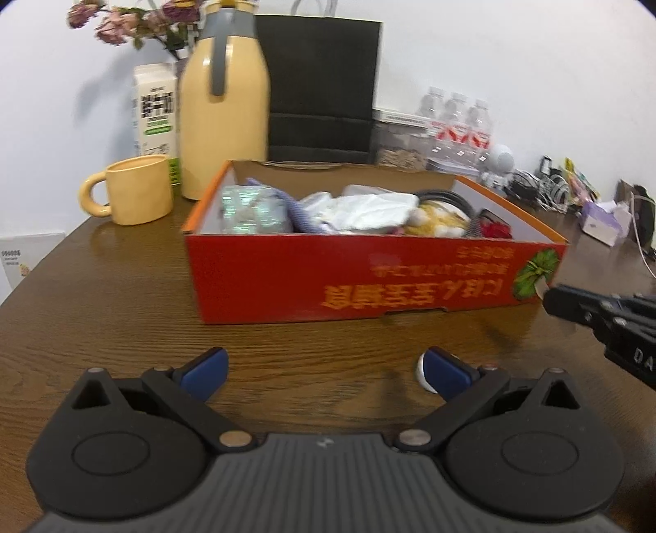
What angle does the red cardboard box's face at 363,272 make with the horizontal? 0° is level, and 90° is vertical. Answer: 86°
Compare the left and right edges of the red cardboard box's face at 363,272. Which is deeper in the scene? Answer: The right edge
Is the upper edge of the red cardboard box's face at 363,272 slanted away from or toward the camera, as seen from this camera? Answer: Toward the camera
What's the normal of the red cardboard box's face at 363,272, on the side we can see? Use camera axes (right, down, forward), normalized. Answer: [0.17, 0.57, -0.81]
